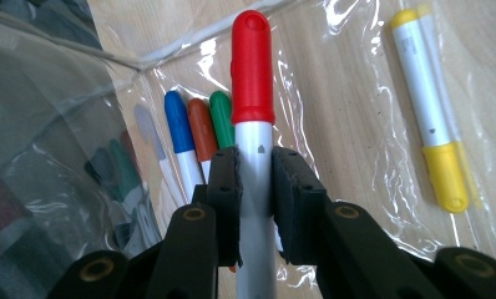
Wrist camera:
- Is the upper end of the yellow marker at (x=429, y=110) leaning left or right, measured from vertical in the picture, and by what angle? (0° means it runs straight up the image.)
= 14° left.
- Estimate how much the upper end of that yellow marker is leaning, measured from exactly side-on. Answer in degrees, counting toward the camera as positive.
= 3
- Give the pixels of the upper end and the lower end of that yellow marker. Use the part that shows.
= (x=403, y=10) and (x=455, y=212)
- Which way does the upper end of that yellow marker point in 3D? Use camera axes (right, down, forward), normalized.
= (-0.26, -0.97, -0.03)
